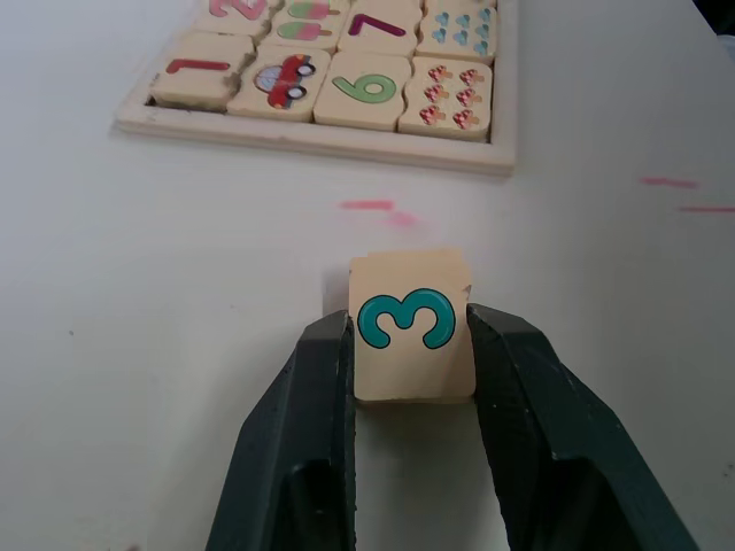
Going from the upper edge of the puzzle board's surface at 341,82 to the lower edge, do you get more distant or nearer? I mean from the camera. nearer
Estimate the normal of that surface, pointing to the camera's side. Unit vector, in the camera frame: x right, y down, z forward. x=0.01, y=-0.50, z=-0.87
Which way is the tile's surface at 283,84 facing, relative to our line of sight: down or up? up
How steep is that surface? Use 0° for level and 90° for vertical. 1°
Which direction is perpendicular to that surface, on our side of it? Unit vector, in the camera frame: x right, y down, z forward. x=0.00, y=-0.51, z=-0.86
